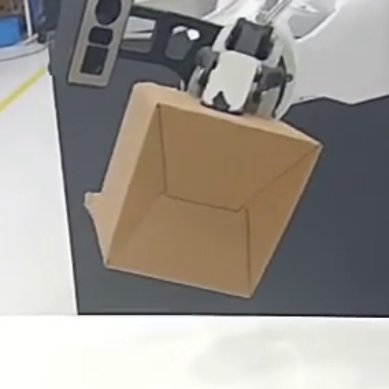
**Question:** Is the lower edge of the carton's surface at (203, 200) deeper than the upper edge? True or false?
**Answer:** True

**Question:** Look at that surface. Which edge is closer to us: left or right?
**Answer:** Left

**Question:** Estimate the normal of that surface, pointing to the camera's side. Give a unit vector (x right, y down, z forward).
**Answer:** (0.27, 0.29, -0.92)

